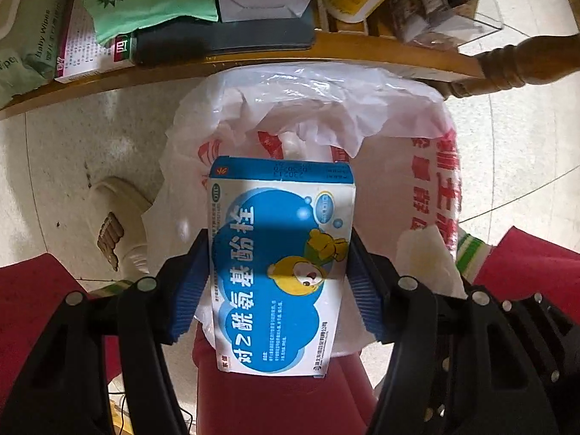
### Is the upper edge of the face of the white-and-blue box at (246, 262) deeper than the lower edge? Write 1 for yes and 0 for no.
0

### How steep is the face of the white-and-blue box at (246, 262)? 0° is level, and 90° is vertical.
8°

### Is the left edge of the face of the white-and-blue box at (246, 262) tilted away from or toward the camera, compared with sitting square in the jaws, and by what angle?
Away from the camera by 1°

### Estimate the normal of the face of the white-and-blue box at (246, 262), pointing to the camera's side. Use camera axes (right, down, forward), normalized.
x=0.05, y=0.26, z=-0.97

